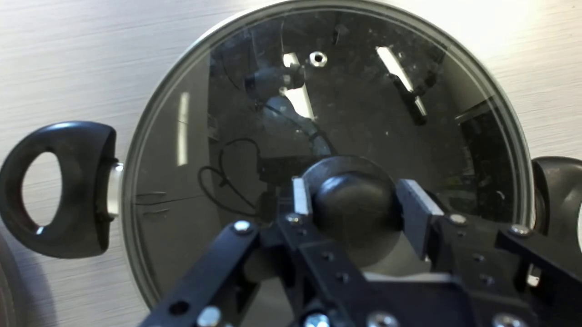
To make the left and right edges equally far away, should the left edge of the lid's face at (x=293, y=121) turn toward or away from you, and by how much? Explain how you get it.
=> Normal (right, down, forward): (0.05, 0.06, -1.00)
Result: turn it away from me by 3°
